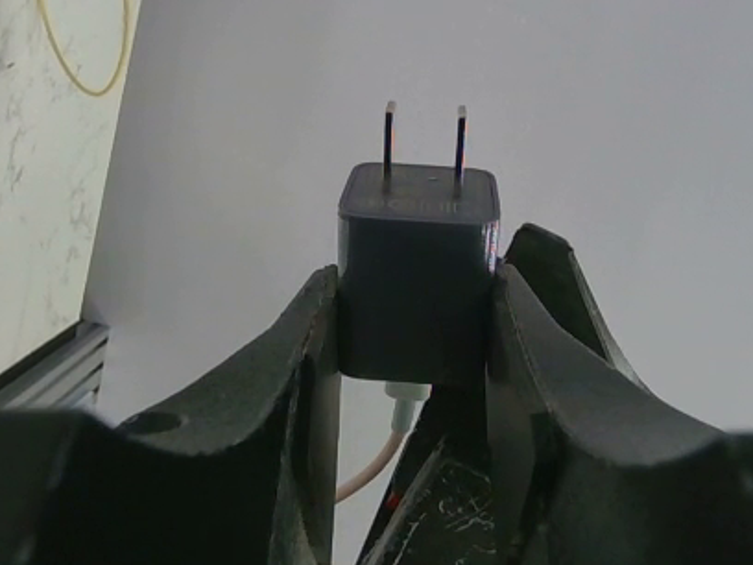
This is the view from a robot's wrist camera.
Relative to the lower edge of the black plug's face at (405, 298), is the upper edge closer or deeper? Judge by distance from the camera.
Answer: closer
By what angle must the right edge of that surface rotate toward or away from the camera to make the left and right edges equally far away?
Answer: 0 deg
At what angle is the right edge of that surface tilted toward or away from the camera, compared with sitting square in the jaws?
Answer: away from the camera by 1 deg
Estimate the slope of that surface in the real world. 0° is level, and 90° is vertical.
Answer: 84 deg
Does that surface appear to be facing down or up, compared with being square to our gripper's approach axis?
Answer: up
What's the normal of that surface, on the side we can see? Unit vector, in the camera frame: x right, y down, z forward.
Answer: [-0.04, 0.44, -0.90]
